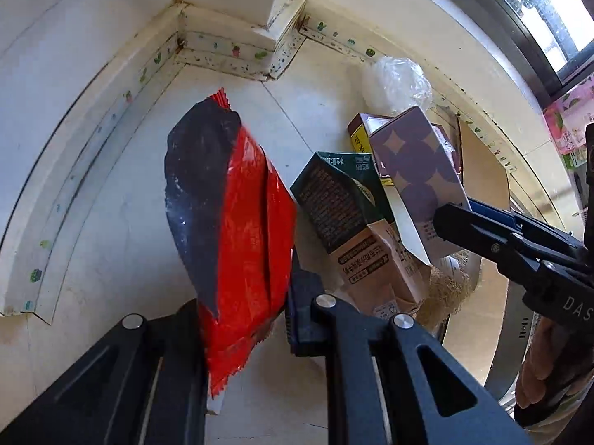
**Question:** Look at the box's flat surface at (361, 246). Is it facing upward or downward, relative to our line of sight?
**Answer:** Down

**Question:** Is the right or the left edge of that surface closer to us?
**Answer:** Right

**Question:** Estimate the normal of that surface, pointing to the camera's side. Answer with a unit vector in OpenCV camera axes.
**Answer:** [-0.61, 0.14, -0.78]

